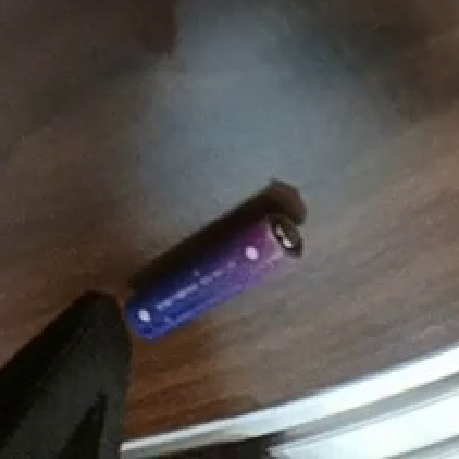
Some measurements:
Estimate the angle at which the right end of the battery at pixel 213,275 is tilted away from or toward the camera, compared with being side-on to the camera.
Toward by 41°
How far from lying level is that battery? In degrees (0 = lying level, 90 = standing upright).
3°
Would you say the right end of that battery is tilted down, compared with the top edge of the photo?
No
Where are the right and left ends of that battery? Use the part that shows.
295,223 and 129,324
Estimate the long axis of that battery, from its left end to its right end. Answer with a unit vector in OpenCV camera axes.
(0.66, -0.45, -0.60)
